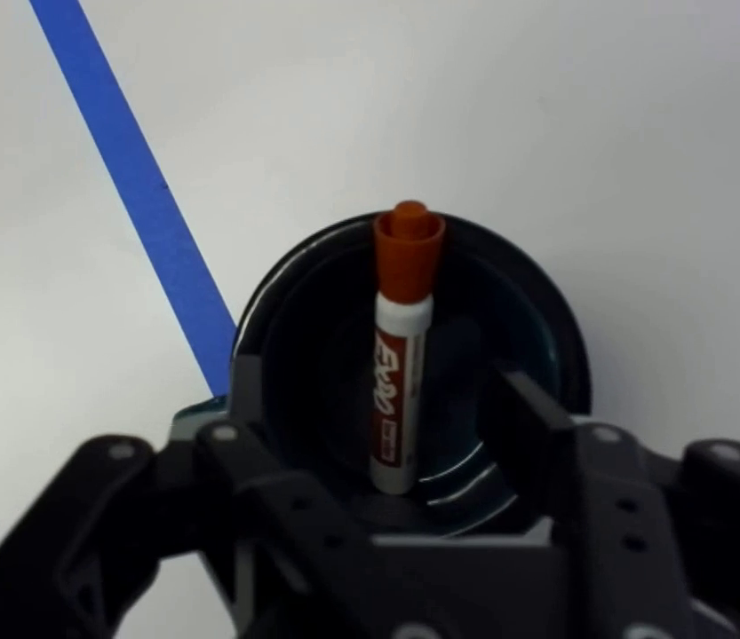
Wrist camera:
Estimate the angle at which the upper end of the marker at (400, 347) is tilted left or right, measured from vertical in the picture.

right by 5°

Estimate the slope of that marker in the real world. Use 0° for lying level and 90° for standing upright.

45°

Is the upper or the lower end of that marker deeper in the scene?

lower

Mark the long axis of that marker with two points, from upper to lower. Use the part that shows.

(412, 201) and (388, 493)

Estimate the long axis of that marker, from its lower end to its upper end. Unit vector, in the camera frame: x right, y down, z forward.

(0.03, -0.78, -0.63)

